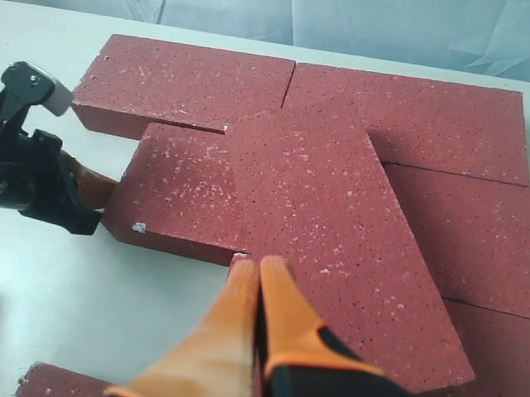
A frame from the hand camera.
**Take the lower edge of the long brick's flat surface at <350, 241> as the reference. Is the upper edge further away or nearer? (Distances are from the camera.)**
Further away.

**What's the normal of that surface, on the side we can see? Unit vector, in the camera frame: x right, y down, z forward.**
x=-0.07, y=-0.50, z=-0.86

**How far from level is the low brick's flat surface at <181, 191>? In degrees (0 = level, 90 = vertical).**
0°.

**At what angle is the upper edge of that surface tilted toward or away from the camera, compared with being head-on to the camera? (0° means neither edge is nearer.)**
32° away from the camera.

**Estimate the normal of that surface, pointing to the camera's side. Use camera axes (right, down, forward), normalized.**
x=-0.06, y=-0.50, z=-0.87

